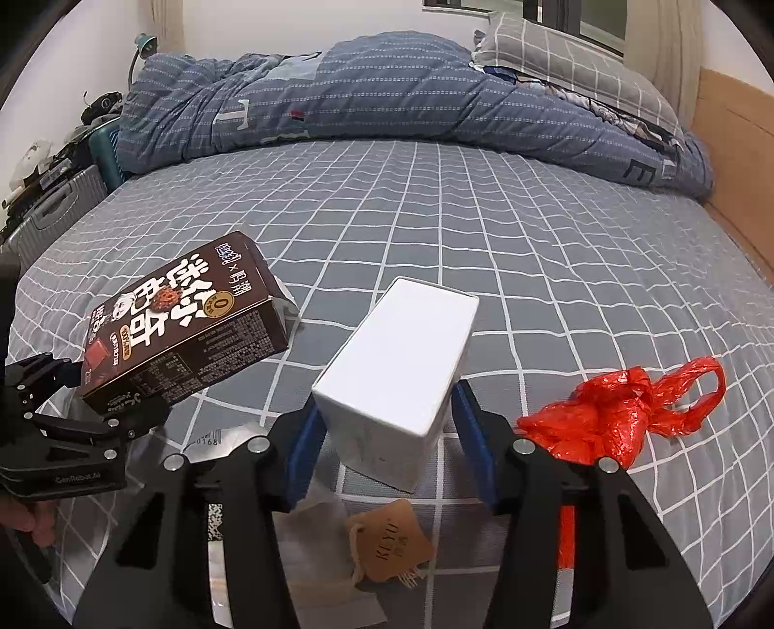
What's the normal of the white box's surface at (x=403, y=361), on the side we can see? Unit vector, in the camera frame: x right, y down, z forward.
x=0.01, y=-0.69, z=-0.72
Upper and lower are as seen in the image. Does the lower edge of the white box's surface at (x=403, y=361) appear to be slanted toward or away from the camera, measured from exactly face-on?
toward
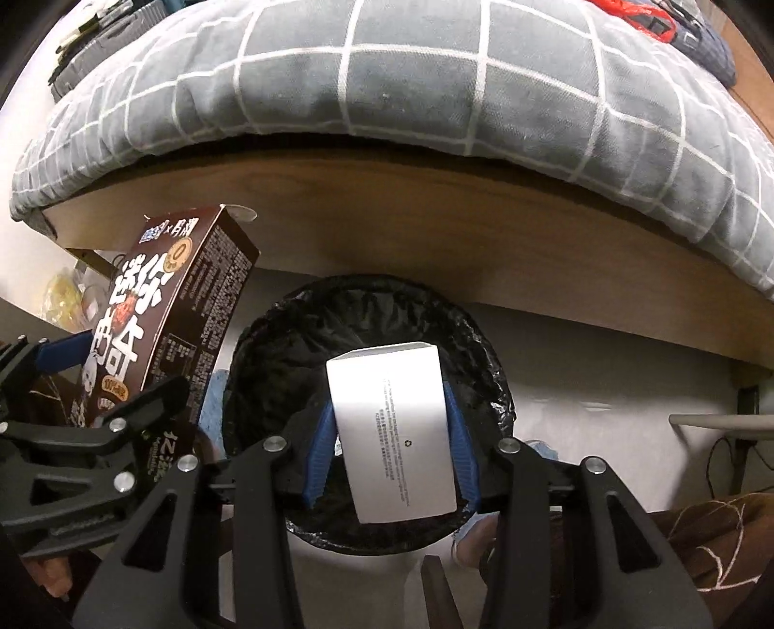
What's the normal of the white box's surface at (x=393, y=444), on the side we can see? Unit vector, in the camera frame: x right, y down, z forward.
x=-0.04, y=-0.11, z=-0.99
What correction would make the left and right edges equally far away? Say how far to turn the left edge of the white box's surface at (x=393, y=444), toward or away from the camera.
turn it 1 deg toward the camera
